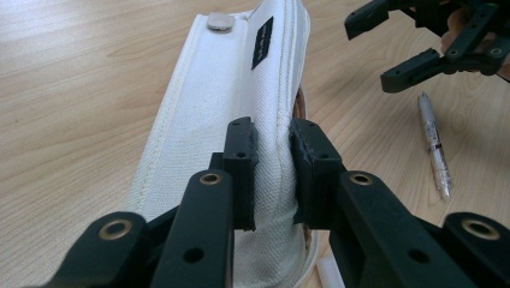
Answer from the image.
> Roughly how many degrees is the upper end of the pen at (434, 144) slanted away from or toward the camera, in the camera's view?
Away from the camera by 37°.
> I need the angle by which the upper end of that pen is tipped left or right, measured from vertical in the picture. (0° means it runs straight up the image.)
Left by 14°.
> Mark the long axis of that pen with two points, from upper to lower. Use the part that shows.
(421, 93) and (447, 198)
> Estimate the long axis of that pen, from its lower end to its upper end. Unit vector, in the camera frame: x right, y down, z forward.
(0.20, -0.79, 0.57)
